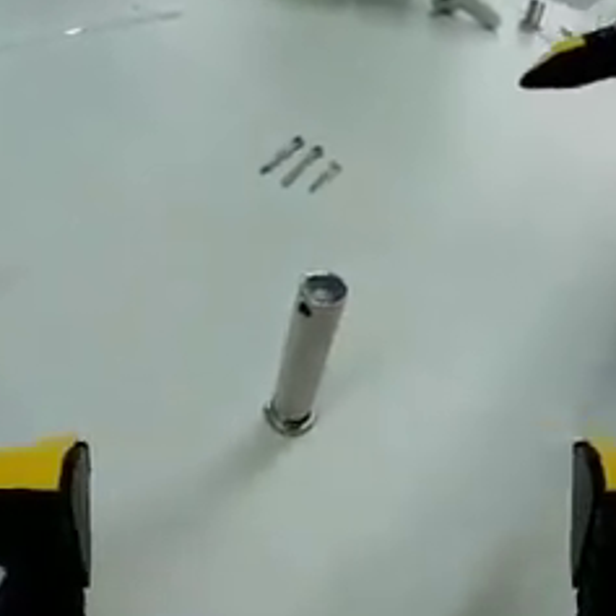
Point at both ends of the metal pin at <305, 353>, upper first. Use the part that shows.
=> <327, 272> and <284, 434>
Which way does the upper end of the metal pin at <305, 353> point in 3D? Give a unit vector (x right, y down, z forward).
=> x=0.18, y=-0.71, z=-0.68
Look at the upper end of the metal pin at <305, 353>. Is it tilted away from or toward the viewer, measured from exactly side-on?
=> toward
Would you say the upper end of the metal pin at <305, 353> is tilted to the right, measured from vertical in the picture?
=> yes
